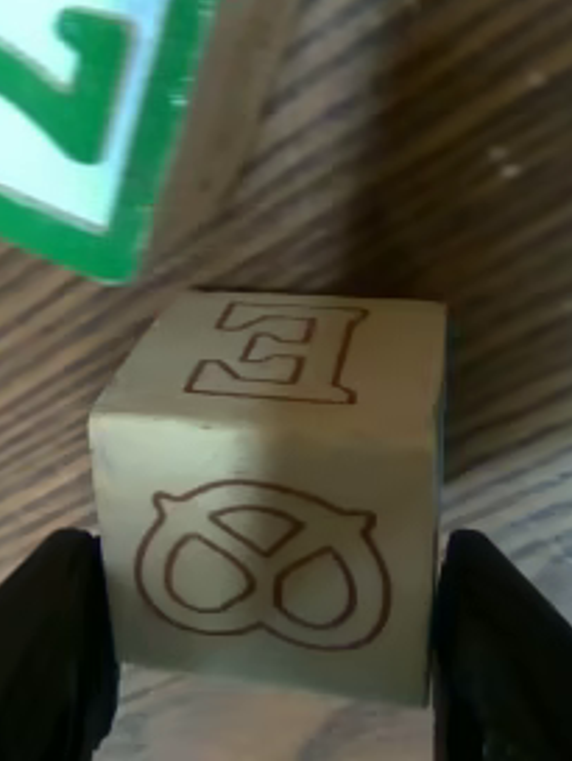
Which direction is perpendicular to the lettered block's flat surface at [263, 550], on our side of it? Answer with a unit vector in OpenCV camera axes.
(-0.19, 0.42, -0.89)
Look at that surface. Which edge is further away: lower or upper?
The lower edge.
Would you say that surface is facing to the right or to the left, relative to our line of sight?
To the left.
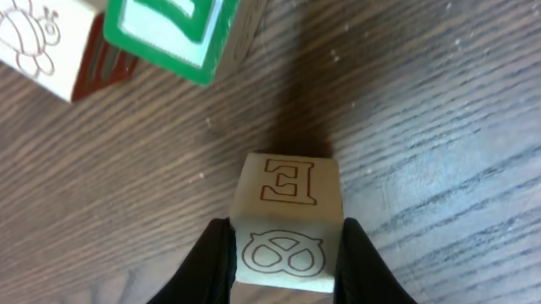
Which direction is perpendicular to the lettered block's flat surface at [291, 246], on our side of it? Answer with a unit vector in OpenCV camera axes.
(-0.13, 0.45, -0.89)
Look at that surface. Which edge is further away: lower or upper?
The lower edge.
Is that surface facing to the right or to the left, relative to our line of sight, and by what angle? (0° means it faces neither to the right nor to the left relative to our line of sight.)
6° to the left.
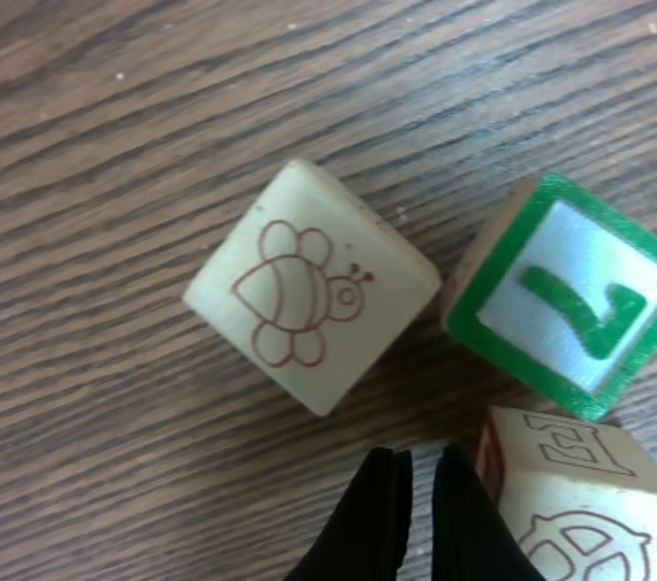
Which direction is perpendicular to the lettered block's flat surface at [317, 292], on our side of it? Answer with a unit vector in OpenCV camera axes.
(-0.18, 0.13, -0.97)
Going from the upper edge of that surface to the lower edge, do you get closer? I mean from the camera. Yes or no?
No.
